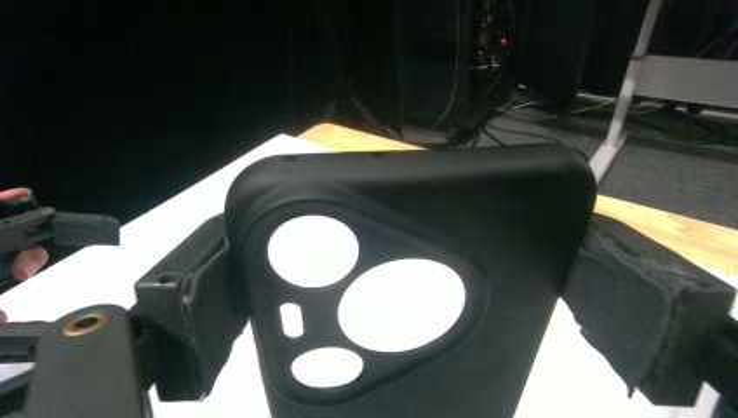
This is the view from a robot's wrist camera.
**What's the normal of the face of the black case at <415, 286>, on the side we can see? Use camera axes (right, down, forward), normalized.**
(0.11, 0.40, -0.91)

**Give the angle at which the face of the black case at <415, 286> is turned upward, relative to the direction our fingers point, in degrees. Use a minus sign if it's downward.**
-6

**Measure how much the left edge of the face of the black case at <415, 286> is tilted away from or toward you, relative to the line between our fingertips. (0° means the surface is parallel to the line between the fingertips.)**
Toward by 6°

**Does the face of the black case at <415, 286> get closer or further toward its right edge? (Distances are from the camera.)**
Further

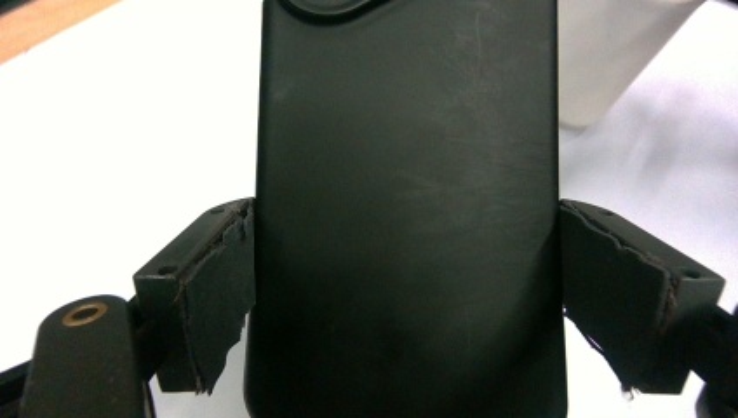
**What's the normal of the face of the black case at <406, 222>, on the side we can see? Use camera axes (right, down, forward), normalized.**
(-0.05, -0.05, -1.00)

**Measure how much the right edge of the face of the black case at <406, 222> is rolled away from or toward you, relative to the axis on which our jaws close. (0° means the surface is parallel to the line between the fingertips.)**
Toward by 3°

